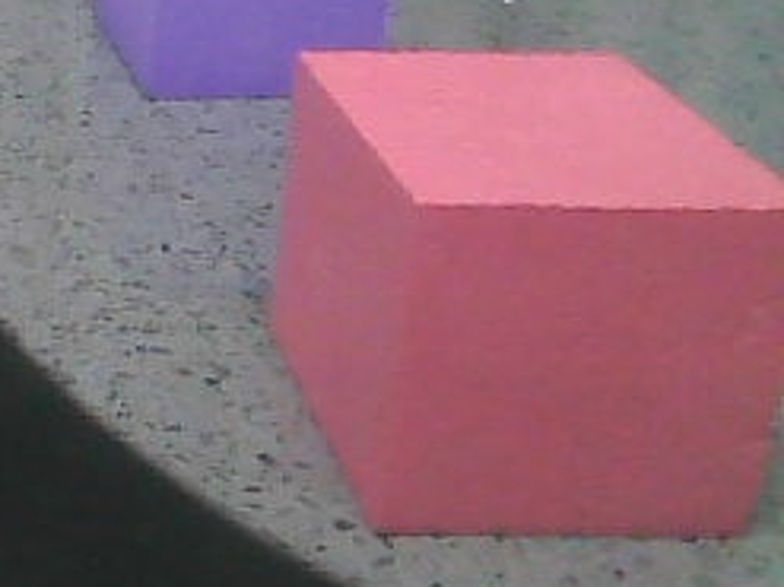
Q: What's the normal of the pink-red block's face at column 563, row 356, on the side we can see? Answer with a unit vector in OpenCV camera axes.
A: x=0.29, y=0.51, z=-0.81
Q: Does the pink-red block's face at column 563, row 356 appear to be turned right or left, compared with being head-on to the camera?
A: Right
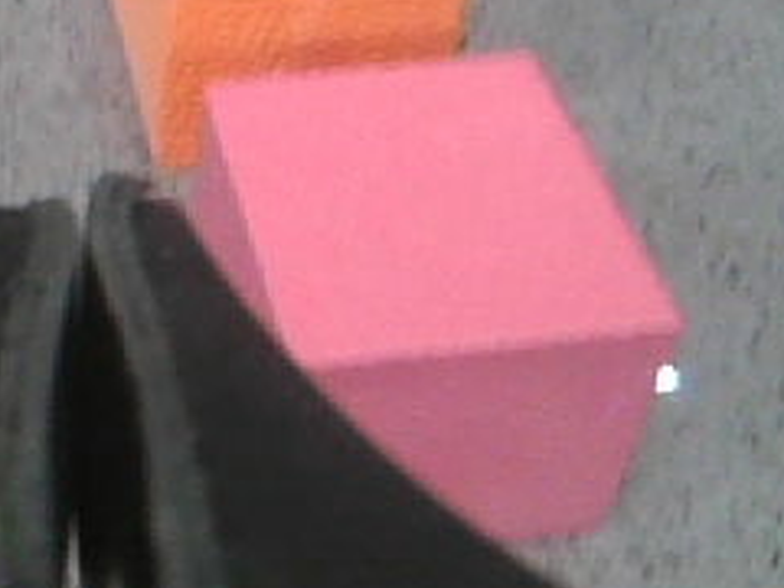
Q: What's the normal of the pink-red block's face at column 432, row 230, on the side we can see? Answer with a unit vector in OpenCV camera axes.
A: x=0.14, y=-0.62, z=-0.77
